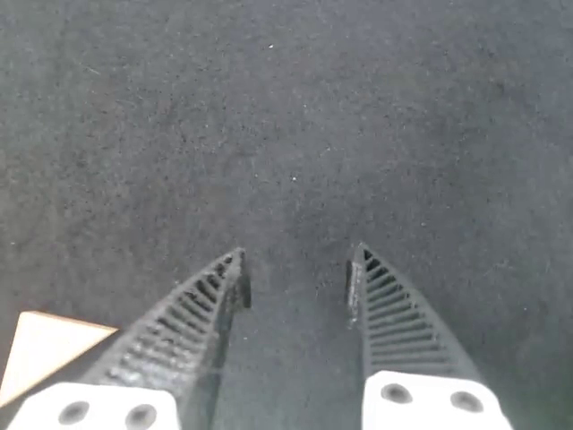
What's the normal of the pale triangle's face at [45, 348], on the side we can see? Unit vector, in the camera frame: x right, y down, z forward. [0.01, -0.18, -0.98]
